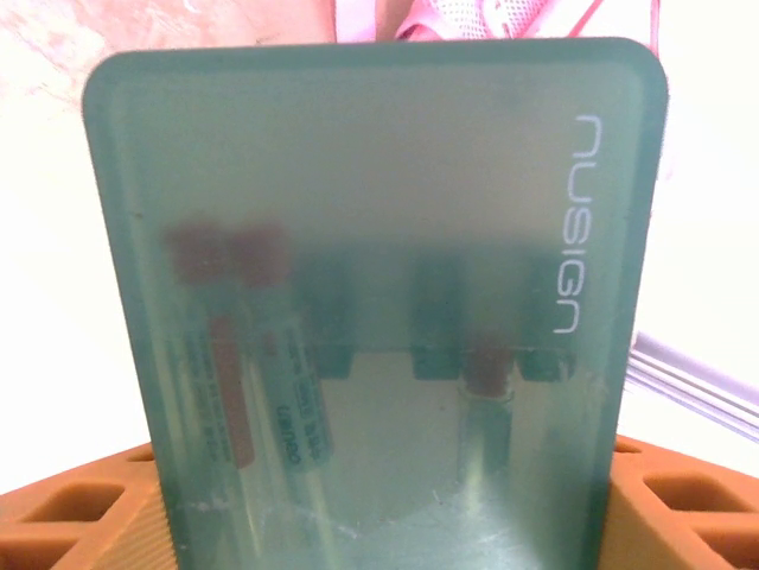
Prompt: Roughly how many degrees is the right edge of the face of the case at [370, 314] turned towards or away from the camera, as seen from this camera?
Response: Towards the camera by 2 degrees

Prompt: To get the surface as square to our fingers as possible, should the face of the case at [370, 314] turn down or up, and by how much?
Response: Turn it down by 12 degrees

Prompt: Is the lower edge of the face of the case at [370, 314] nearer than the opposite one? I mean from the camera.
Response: Nope

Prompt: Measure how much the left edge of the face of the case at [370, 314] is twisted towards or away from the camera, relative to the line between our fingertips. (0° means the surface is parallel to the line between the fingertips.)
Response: Away from the camera by 1 degree

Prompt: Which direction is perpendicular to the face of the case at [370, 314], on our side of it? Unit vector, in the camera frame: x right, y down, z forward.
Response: x=-0.02, y=0.24, z=-0.97

